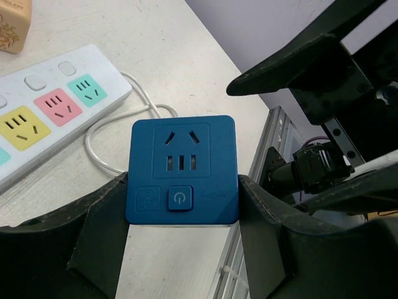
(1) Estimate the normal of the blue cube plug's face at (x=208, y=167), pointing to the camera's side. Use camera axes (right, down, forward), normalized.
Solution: x=-0.09, y=-0.34, z=-0.94
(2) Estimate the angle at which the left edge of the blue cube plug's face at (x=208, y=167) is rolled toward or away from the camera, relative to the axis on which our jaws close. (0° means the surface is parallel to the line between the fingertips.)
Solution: Away by 6°.
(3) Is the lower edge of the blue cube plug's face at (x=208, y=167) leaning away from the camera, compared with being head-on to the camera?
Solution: Nope.
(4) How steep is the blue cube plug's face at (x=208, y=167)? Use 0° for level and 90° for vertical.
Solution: 48°.
